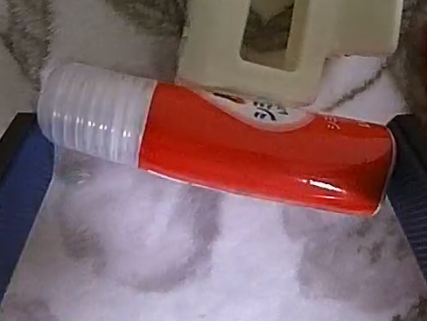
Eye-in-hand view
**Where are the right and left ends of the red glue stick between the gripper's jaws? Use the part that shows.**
(389,176) and (39,96)

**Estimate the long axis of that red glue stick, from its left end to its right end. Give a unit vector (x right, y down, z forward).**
(0.97, 0.23, 0.00)

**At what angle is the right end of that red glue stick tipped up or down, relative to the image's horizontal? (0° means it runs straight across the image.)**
13 deg down.

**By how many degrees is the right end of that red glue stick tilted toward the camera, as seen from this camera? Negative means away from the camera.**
0

